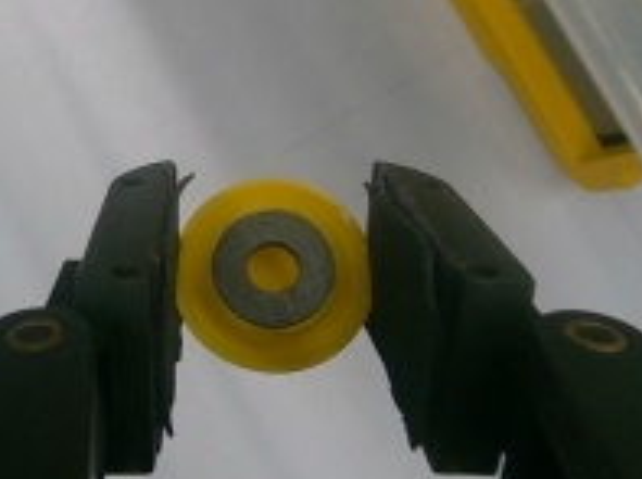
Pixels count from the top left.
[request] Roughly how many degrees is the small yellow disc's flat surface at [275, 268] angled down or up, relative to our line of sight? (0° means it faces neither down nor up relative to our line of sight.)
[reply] 5° down
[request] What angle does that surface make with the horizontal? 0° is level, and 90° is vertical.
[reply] 8°
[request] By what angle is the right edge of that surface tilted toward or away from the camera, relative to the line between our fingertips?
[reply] 7° toward
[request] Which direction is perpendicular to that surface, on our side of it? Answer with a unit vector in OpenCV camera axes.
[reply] x=0.04, y=0.04, z=-1.00
